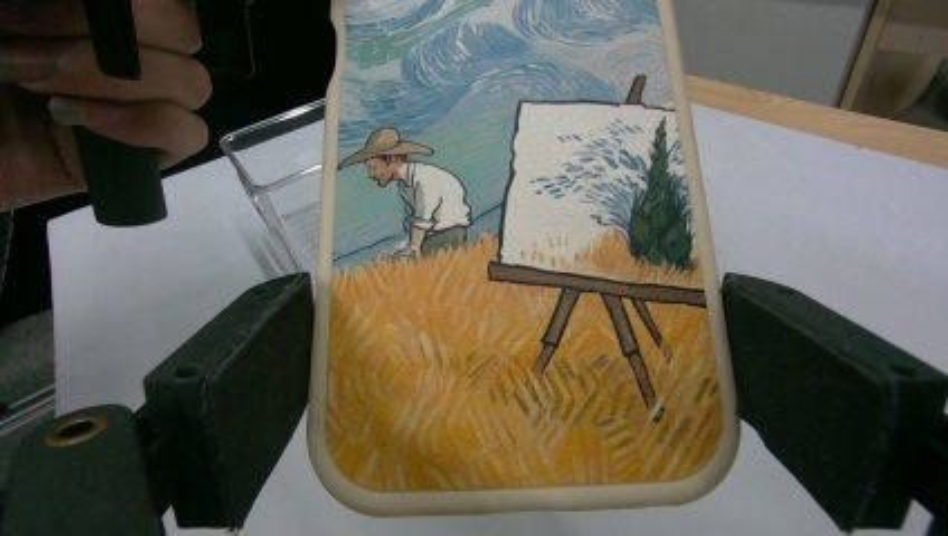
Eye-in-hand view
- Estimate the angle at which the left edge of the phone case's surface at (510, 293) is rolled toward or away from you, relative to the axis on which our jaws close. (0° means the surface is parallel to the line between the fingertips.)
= away by 3 deg
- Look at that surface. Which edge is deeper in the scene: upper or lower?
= upper
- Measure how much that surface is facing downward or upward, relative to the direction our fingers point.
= up by 35 deg
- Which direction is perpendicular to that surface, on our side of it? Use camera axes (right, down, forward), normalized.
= (-0.04, -0.29, -0.96)
